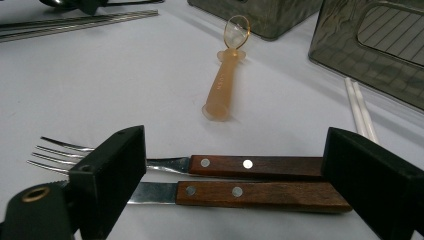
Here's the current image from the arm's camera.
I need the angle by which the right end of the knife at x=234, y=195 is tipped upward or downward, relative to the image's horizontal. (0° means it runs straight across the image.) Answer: 1 degree down
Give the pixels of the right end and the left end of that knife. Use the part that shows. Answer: x=349, y=197 and x=129, y=192
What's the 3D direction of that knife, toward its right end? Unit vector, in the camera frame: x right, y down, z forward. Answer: [0.99, -0.02, -0.14]
